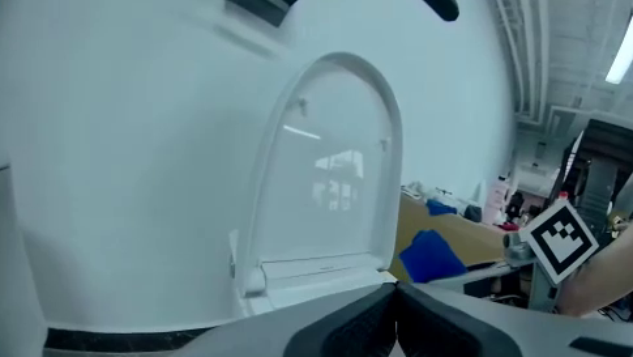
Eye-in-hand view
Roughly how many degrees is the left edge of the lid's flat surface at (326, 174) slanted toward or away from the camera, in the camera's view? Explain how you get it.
Normal (right, down, forward): x=0.47, y=0.08, z=-0.88
Result: toward by 31 degrees
